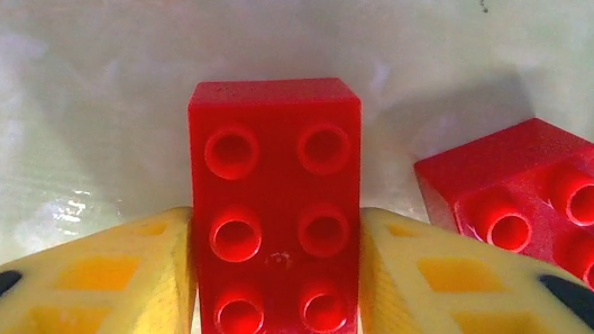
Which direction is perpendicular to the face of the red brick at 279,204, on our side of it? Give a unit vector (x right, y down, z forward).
x=0.10, y=0.38, z=-0.92

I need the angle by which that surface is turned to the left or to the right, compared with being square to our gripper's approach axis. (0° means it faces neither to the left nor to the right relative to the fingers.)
Right by 4°

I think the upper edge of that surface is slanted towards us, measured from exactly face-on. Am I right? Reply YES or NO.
YES

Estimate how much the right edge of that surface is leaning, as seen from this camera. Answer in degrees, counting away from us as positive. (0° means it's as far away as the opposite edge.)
4

